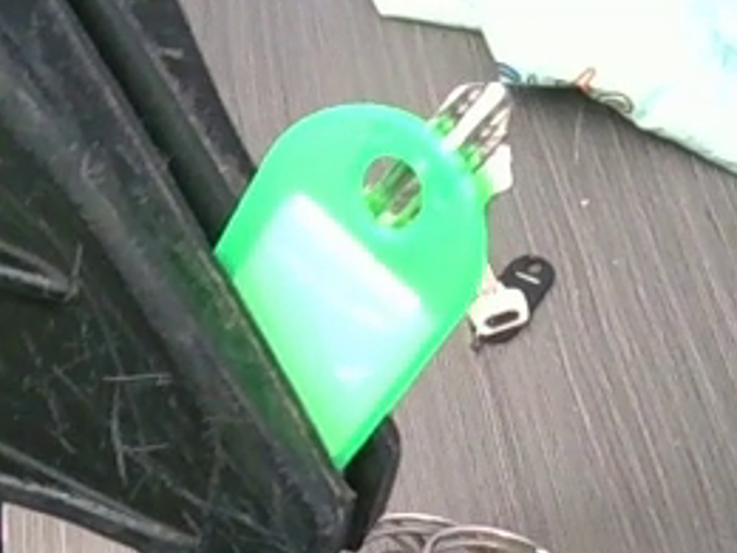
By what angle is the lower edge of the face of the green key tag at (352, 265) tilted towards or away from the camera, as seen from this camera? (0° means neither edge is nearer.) 13 deg away from the camera
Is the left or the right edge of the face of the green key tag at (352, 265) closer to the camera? the right edge
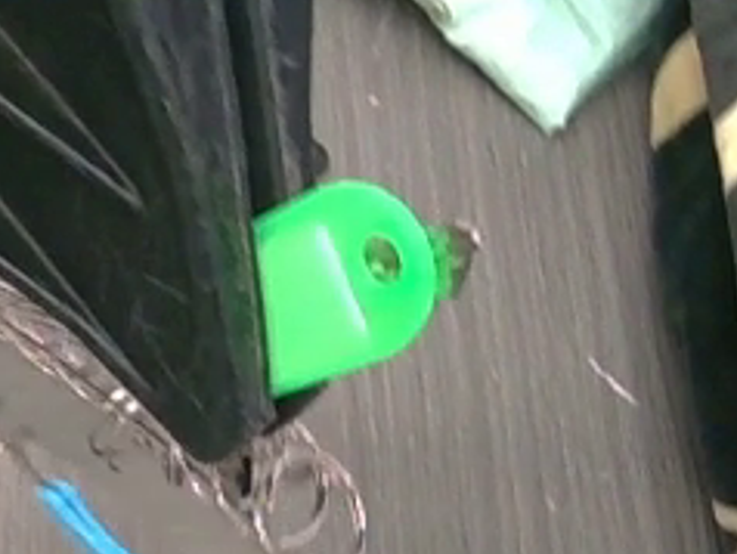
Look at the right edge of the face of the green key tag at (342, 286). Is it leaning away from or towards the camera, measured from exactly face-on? towards the camera
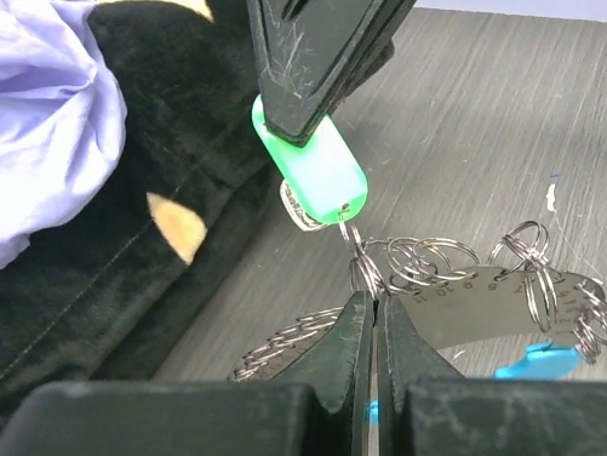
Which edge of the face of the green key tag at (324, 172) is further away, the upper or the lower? the upper edge
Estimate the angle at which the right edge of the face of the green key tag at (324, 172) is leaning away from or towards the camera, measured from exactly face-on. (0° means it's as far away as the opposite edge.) 0 deg
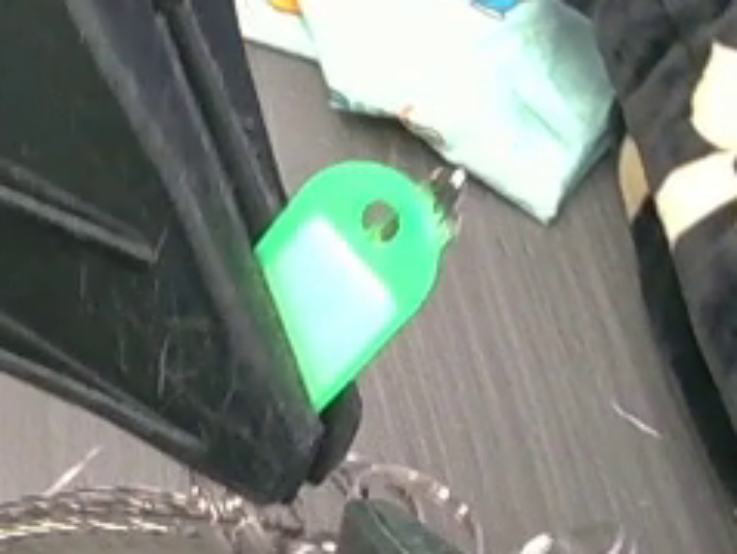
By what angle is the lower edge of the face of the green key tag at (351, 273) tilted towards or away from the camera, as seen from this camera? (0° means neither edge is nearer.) 5 deg away from the camera
